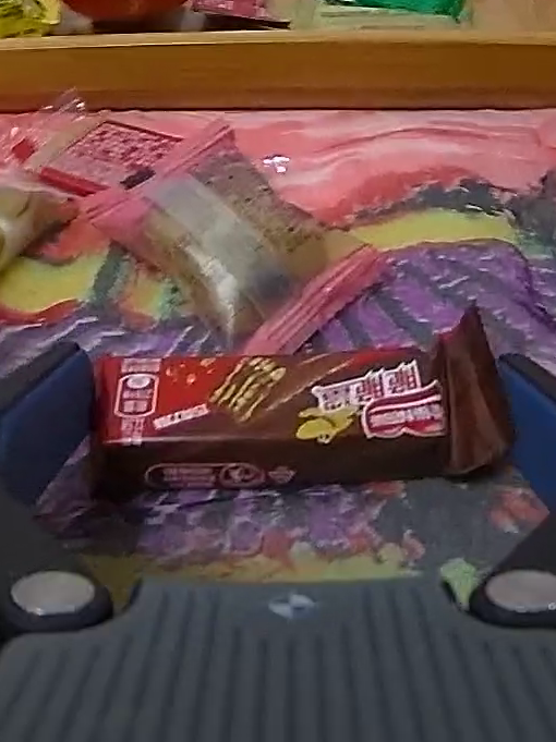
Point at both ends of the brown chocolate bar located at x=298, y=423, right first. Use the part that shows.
x=510, y=401 and x=85, y=432
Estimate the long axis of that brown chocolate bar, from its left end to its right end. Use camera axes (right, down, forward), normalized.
x=1.00, y=-0.07, z=0.07
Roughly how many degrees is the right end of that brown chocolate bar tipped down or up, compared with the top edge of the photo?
4° up
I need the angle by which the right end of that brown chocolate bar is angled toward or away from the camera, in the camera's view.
5° away
